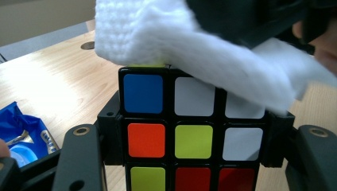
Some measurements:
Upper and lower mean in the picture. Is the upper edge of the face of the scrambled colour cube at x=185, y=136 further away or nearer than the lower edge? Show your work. Normal (right, down, forward): [-0.04, 0.15, -0.99]
Result: Nearer.
